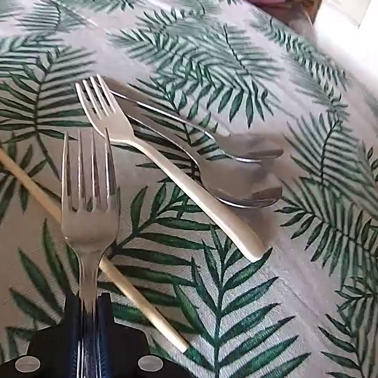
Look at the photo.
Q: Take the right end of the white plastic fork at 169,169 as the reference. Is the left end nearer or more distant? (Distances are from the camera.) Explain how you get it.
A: Ends: left 70,90; right 261,256
Axis, right to left (right, down, forward): x=-0.72, y=-0.64, z=0.28
Result: More distant.
